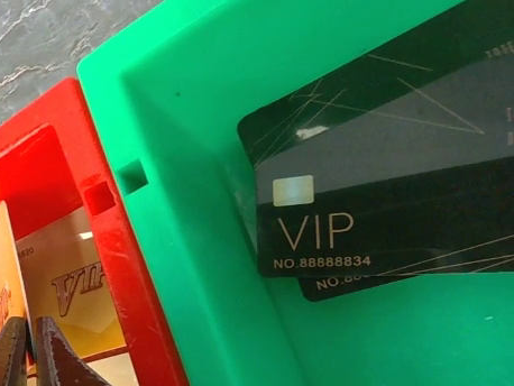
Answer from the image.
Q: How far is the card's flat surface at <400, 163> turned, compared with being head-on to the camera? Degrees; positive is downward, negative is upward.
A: -12
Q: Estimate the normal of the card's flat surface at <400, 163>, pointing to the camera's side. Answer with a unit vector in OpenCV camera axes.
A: (-0.17, -0.16, -0.97)
